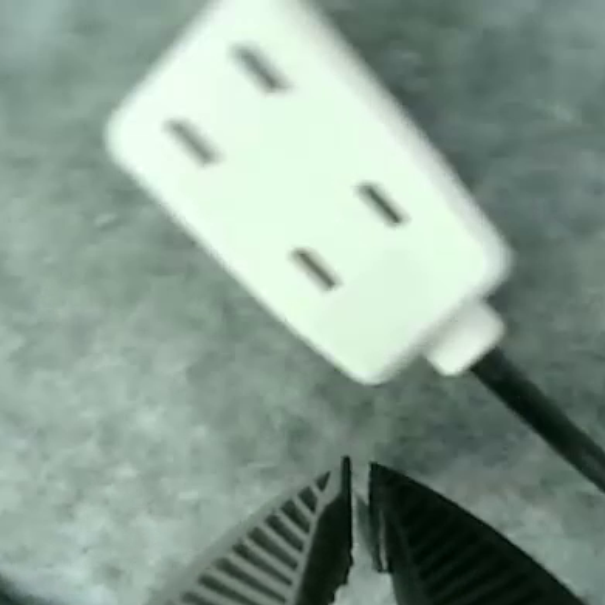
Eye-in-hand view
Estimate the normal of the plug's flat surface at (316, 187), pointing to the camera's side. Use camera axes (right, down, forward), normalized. x=-0.19, y=0.31, z=-0.93
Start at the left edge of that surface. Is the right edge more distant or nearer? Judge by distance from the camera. nearer
